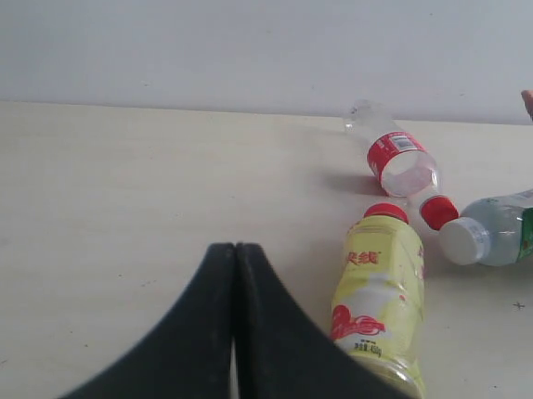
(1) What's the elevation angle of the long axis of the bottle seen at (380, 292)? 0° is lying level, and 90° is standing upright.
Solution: 1 deg.
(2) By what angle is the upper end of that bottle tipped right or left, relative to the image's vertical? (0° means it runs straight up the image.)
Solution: 2 deg right.
